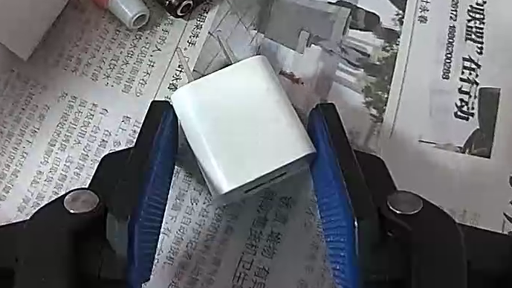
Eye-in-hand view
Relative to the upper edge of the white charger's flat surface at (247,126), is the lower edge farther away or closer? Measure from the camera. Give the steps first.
Normal (right, down, forward): (-0.05, -0.20, -0.98)
Result: Closer

